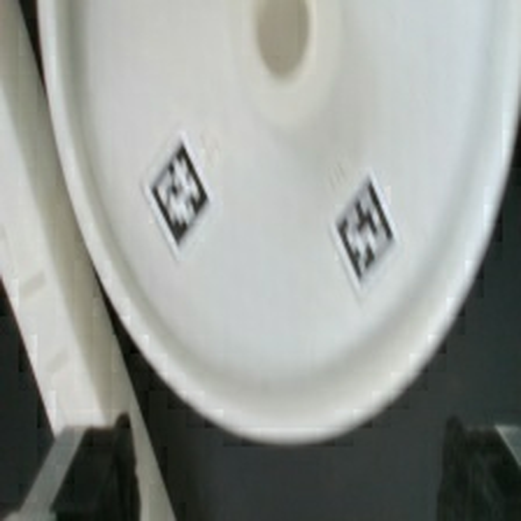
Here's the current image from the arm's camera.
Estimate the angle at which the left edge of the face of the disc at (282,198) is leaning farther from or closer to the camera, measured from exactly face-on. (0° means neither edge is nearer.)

closer by 3°

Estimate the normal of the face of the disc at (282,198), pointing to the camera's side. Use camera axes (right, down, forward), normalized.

[0.00, 0.21, -0.98]

